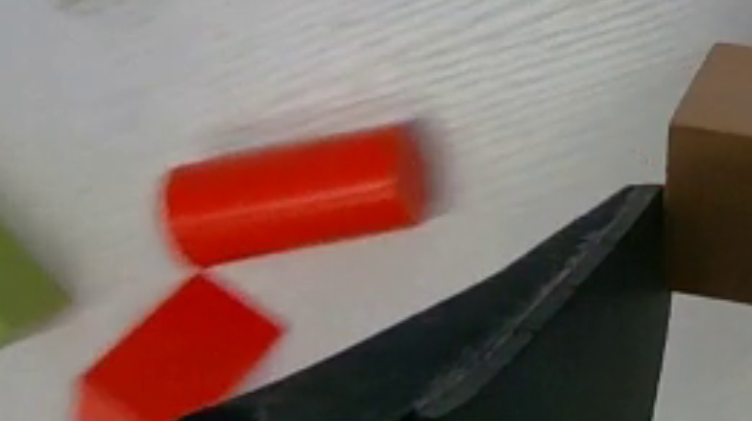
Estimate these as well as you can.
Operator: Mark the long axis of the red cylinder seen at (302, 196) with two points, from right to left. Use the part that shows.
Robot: (426, 171) and (165, 224)
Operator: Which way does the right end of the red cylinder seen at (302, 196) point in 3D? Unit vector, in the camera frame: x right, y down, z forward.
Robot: x=0.94, y=-0.19, z=-0.29
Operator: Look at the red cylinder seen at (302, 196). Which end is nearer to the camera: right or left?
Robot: right
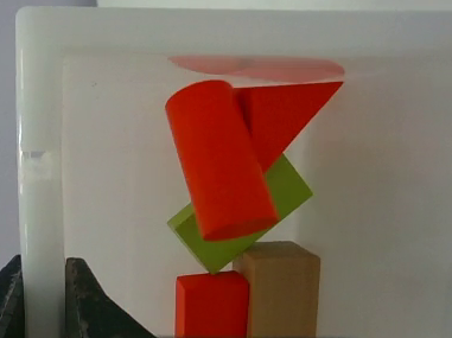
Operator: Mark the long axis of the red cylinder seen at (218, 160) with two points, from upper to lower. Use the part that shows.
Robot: (195, 83) and (241, 236)
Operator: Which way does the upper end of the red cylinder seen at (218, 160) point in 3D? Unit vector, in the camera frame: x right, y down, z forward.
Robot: x=-0.28, y=-0.93, z=0.25
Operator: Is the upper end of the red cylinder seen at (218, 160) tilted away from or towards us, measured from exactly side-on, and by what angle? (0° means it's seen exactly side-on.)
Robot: away by 16°
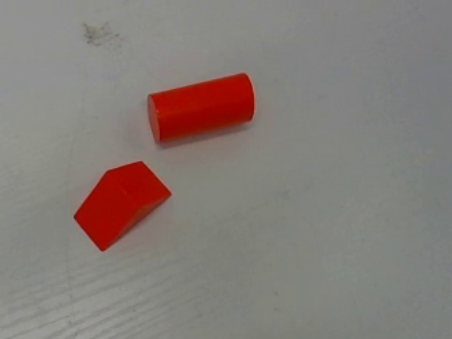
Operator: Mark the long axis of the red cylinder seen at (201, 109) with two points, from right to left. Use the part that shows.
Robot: (254, 94) and (150, 123)
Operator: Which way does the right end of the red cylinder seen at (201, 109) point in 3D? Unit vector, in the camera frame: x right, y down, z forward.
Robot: x=0.93, y=-0.23, z=0.30
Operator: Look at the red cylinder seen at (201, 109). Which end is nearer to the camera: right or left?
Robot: left
